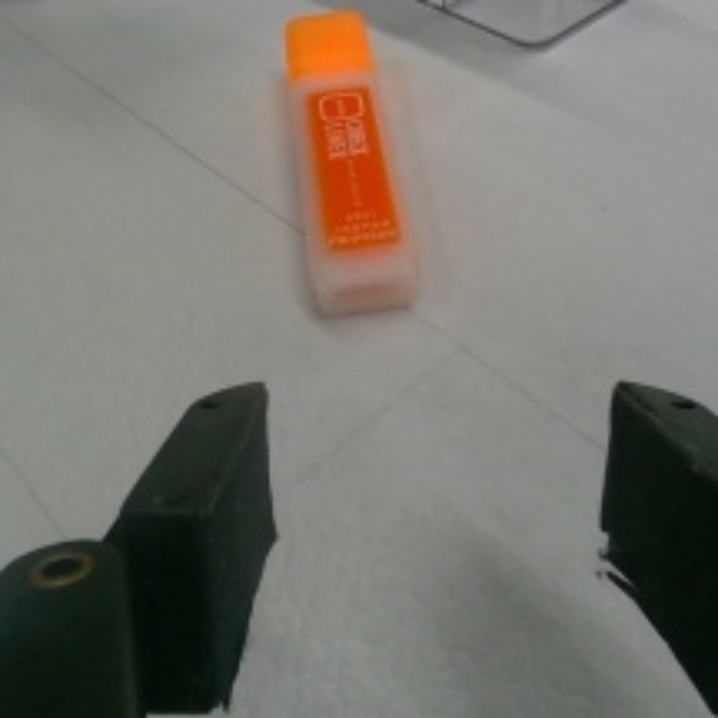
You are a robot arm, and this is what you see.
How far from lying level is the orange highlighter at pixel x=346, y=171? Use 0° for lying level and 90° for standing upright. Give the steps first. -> Ends: lower x=369, y=312; upper x=321, y=13
Axis, upper to lower (right, down, forward): (0.11, 0.80, -0.59)
Up: (-0.10, -0.62, -0.77)
Result: 3 deg
